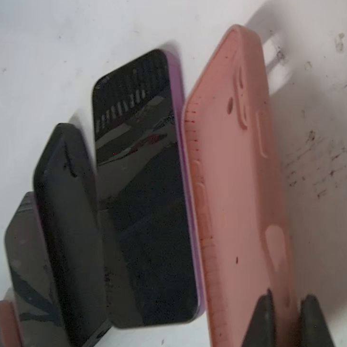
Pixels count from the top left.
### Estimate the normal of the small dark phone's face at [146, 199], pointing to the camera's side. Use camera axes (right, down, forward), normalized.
(-0.76, 0.00, -0.64)

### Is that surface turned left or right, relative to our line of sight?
left

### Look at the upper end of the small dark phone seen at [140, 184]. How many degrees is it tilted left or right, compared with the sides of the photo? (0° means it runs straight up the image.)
left by 3 deg

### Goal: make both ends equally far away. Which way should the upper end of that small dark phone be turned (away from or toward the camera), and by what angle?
turn it toward the camera by 7 deg

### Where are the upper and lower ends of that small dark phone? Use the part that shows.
[132, 49] and [149, 332]

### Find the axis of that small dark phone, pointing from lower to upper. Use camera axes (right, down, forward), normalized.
(-0.10, -0.99, 0.12)

